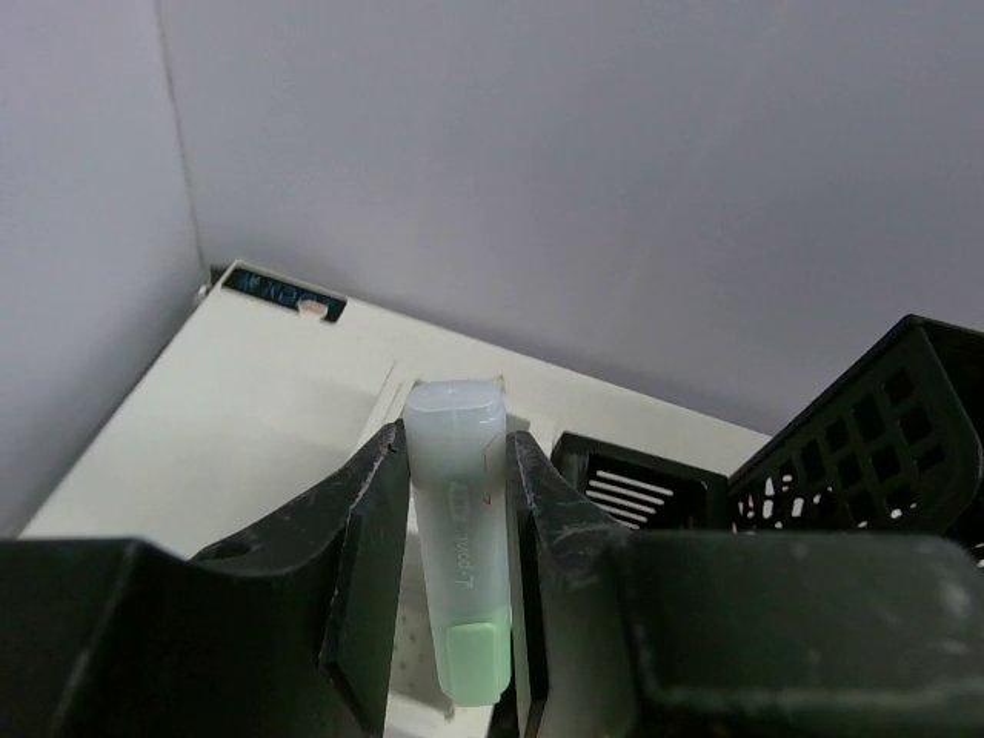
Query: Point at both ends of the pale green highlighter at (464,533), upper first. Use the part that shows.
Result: (451,381) and (479,704)
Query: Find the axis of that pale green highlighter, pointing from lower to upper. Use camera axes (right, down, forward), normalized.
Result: x=-0.04, y=-0.88, z=-0.48
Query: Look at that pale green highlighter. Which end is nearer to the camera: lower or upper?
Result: Upper
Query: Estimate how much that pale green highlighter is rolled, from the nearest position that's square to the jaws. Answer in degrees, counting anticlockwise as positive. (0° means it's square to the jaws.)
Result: 3
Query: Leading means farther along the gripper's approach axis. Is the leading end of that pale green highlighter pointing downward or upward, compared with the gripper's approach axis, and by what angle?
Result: Up by 68 deg
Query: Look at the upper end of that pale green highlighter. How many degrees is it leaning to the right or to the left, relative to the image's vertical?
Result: Left by 5 deg
